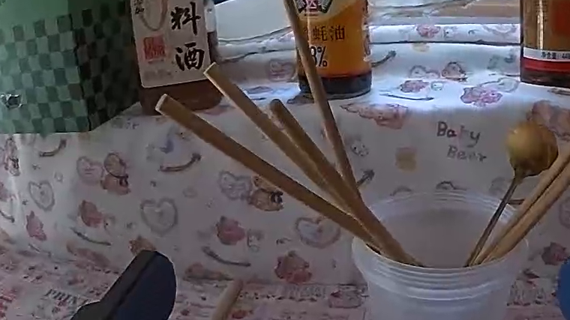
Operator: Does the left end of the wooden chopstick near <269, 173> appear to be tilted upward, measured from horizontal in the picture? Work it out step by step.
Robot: Ends: left <159, 99>; right <383, 243>
Result: Yes.
